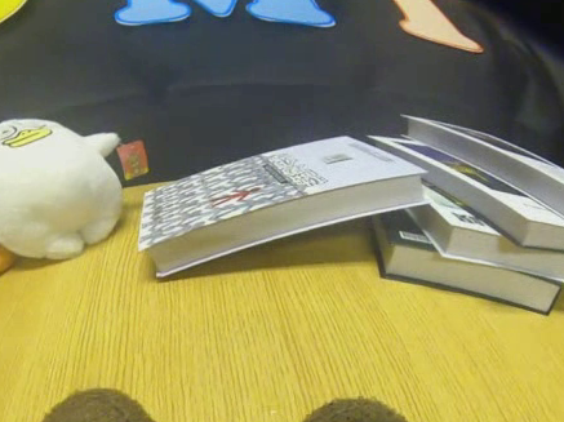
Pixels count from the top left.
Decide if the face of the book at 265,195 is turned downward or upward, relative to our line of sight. upward
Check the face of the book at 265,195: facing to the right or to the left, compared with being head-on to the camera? to the left
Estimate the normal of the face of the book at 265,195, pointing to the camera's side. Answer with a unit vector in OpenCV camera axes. (-0.29, -0.85, -0.44)
